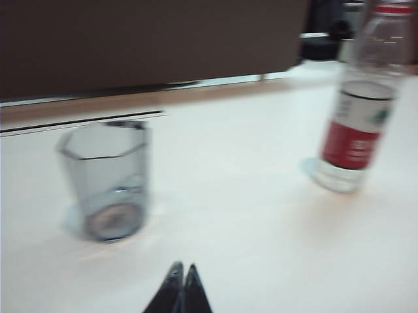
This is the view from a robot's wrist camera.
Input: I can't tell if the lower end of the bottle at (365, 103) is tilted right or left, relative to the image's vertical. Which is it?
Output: Left
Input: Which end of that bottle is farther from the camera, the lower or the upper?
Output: Lower
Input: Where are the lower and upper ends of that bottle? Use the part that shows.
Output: (334, 190) and (399, 0)
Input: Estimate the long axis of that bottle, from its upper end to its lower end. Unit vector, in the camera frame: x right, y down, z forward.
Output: x=-0.07, y=0.86, z=0.50
